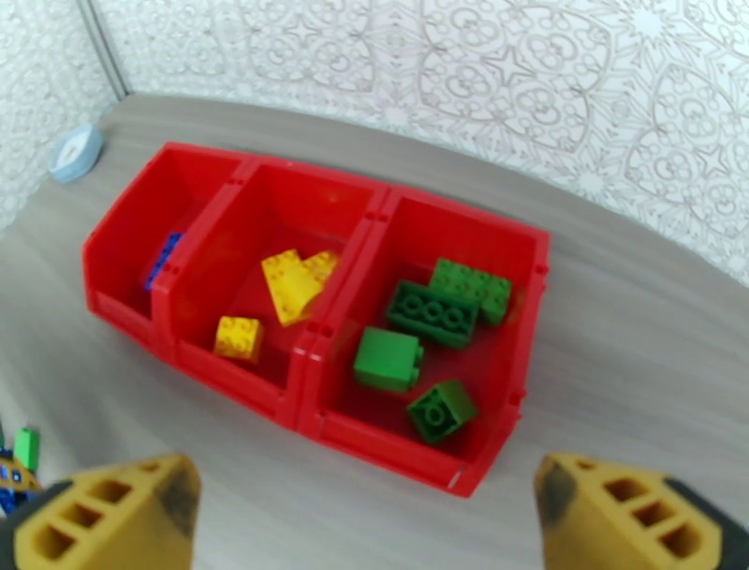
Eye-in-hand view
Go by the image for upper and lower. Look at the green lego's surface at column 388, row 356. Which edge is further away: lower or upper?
Upper
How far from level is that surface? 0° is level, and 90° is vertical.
3°
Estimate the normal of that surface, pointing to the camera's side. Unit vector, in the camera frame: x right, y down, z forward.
(0.00, -0.50, -0.87)
